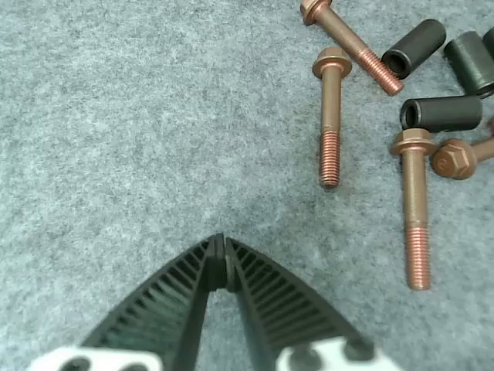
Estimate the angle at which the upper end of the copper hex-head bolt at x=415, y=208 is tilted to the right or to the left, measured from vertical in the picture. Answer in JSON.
{"direction": "left", "degrees": 2}
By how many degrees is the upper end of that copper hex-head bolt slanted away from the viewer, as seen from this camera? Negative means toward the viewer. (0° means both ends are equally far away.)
14
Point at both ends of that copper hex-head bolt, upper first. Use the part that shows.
x=412, y=128 and x=418, y=289
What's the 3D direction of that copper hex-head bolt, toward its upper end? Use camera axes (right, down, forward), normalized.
x=0.09, y=-0.96, z=0.27
